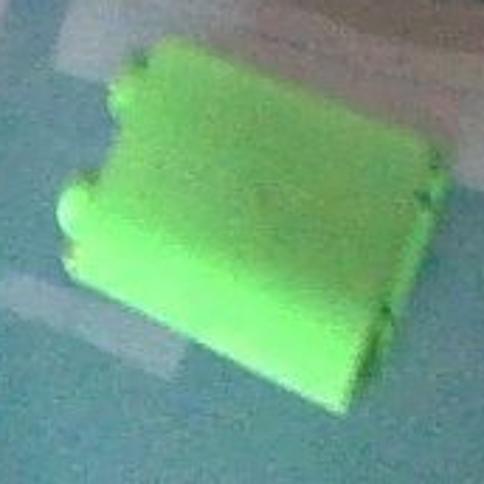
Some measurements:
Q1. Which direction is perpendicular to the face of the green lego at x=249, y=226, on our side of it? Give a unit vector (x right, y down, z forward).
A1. x=-0.21, y=-0.02, z=-0.98

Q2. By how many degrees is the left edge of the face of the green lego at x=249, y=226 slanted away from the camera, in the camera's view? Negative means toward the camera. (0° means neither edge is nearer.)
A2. 12

